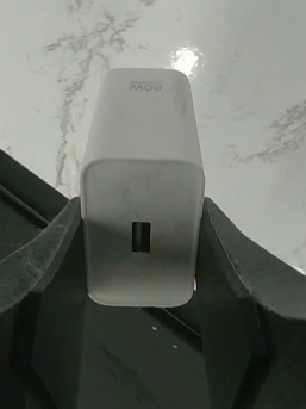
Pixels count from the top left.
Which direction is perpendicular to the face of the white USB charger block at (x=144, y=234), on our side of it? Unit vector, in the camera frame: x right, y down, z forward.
[-0.03, 0.50, -0.86]
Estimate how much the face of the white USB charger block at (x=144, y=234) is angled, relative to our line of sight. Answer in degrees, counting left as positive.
3
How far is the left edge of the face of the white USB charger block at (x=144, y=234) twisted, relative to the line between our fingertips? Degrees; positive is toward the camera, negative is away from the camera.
-3
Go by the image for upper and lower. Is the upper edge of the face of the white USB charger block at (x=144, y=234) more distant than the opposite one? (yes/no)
No.
